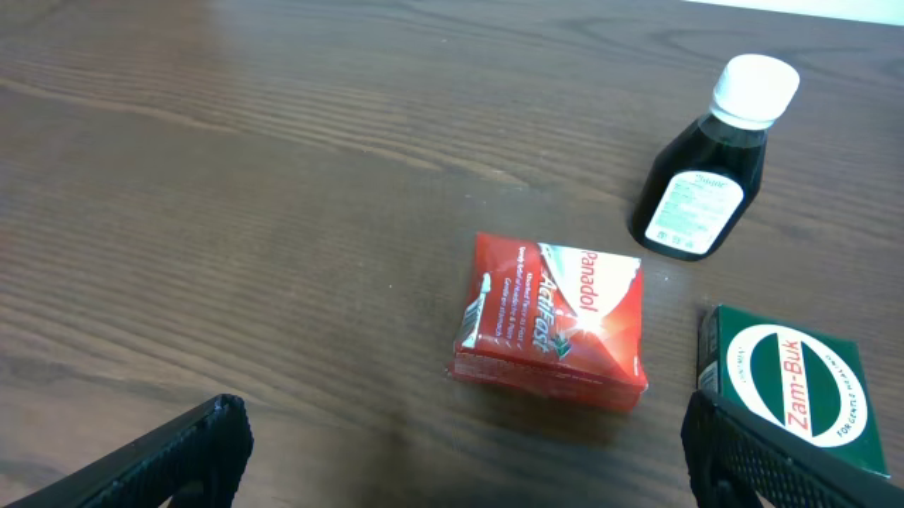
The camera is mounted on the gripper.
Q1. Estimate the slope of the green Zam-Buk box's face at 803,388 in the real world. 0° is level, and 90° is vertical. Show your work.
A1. Normal (right, down, forward): [0.01, -0.63, -0.78]
Up: [0.01, -0.63, -0.78]
Result: 0 degrees

